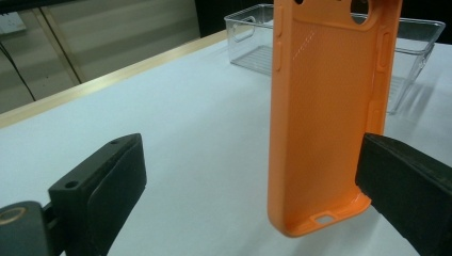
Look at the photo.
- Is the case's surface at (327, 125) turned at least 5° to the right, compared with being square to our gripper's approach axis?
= Yes
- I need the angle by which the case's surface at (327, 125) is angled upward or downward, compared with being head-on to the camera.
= Downward by 13°
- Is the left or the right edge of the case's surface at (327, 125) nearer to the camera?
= The left edge
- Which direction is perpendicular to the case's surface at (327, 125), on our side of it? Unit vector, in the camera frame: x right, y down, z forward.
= (0.38, 0.17, -0.91)
